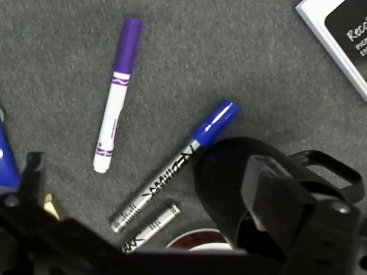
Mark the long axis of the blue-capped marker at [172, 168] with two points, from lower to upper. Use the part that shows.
[112, 229] and [234, 104]
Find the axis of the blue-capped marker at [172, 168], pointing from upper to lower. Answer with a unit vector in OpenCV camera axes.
(-0.67, 0.74, 0.05)
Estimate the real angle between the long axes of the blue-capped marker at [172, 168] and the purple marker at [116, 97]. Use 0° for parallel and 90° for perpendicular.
28°
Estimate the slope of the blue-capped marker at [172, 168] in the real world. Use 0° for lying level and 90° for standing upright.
0°
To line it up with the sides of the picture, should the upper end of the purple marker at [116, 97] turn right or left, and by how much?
turn it left by 13°
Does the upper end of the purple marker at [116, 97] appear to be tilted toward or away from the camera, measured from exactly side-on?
toward
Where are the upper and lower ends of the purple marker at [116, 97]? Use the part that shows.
[134, 18] and [98, 172]
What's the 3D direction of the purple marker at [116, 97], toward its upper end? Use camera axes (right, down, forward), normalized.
(0.26, -0.94, -0.23)
